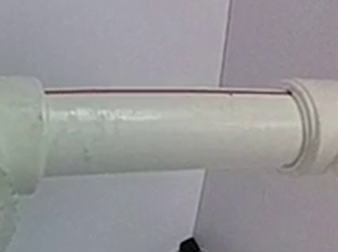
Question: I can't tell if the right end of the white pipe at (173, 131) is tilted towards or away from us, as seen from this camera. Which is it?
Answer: Away from us

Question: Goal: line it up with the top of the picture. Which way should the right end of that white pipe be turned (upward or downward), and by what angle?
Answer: Turn it downward by 1 degree

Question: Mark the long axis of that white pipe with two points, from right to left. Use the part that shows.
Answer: (304, 130) and (43, 136)

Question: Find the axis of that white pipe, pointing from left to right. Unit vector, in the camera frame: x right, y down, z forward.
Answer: [0.88, -0.03, 0.47]

